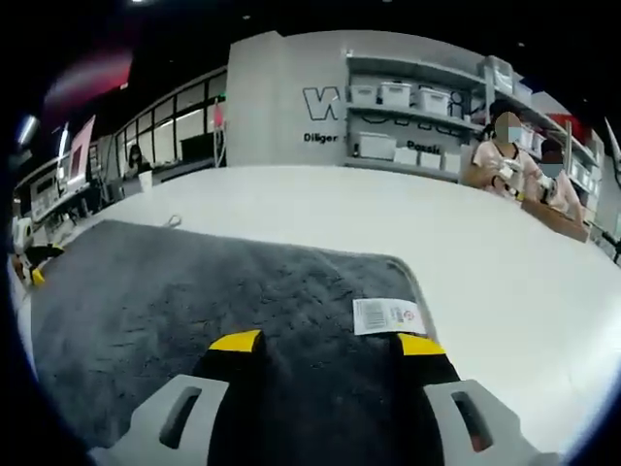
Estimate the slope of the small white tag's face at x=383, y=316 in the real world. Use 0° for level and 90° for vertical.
1°

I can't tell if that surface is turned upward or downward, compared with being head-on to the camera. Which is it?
upward

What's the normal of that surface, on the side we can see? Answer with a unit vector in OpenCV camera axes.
(0.00, -0.90, -0.44)

